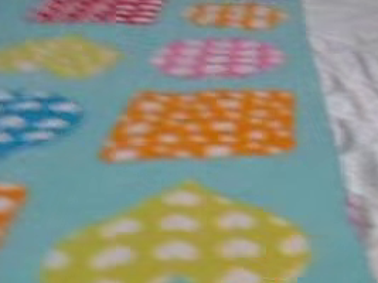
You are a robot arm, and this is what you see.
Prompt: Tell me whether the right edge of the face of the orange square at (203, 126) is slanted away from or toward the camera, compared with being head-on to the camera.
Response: toward

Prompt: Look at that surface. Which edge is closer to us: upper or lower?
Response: lower

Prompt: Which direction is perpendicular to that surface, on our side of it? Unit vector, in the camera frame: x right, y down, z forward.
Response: x=-0.11, y=-0.92, z=-0.38

